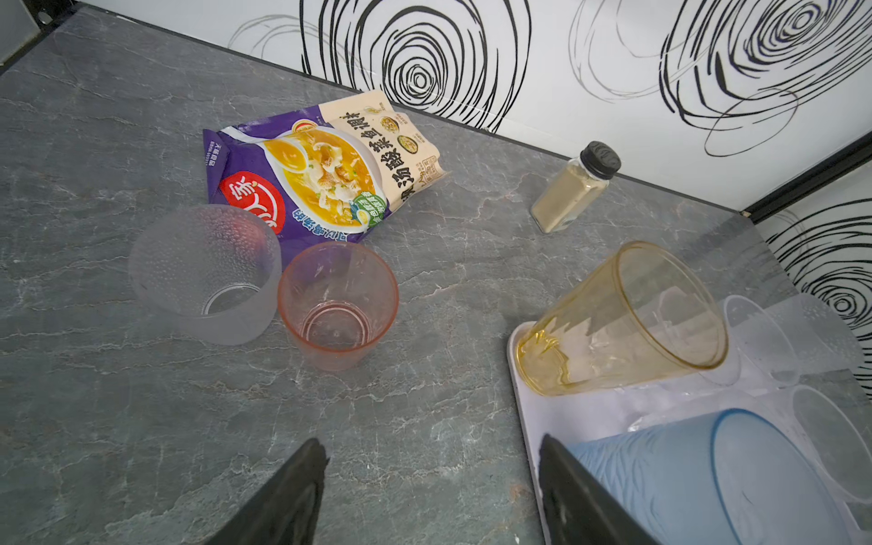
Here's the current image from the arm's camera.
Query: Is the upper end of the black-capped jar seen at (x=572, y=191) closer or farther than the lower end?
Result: closer
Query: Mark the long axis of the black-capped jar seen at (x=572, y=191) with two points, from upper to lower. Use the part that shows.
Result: (x=612, y=148) and (x=538, y=227)
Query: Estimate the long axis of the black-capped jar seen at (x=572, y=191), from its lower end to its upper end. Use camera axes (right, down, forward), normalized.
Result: (0.35, -0.51, -0.79)
